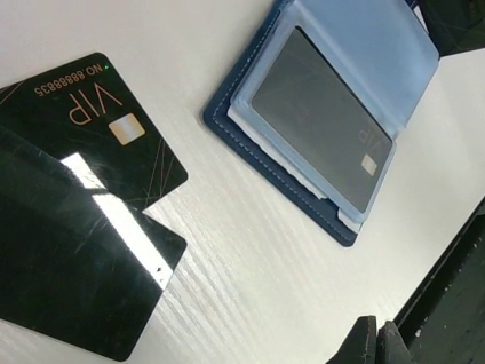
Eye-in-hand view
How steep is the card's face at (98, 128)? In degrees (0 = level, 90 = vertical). 1 deg
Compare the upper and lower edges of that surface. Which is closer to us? Lower
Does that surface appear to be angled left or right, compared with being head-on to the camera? Right
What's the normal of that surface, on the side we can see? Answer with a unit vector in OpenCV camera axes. x=0.53, y=-0.16, z=-0.83
